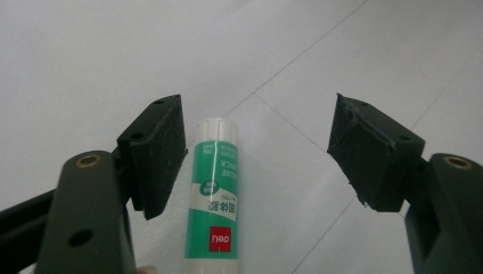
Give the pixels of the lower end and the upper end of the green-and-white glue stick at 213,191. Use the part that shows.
209,273 and 217,117
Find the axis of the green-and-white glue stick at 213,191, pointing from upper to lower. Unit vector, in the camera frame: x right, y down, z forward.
(0.00, 0.89, -0.45)
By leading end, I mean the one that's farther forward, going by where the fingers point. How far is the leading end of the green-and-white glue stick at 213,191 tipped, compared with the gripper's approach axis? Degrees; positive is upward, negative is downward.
46
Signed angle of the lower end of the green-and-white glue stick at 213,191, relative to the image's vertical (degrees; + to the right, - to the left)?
-3
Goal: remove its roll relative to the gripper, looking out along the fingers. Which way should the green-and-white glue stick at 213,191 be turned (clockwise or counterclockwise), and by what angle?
0°
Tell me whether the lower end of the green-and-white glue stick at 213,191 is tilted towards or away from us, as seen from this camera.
Towards
